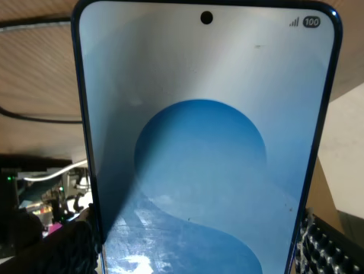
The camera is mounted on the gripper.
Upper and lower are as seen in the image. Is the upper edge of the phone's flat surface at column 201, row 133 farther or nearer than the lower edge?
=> Nearer.
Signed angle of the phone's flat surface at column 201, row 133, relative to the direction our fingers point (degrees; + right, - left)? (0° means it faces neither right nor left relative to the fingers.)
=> 0
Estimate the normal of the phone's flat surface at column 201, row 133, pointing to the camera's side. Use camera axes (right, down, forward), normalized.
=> (-0.07, 0.33, -0.94)
